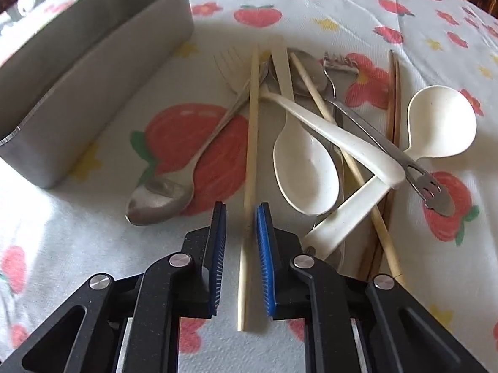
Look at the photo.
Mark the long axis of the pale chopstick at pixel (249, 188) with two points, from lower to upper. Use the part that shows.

(241, 331) and (256, 44)

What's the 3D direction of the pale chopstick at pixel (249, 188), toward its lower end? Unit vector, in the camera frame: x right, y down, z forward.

[-0.05, 0.91, -0.42]

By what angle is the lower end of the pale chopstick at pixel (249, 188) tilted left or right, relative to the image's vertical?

Left by 3°.

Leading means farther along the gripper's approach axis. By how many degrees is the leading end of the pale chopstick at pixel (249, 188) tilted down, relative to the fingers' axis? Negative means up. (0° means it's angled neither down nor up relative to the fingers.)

-42

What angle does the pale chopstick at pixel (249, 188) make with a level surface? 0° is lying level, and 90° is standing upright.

0°.

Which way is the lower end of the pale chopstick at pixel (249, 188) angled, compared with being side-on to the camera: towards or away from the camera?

Towards.

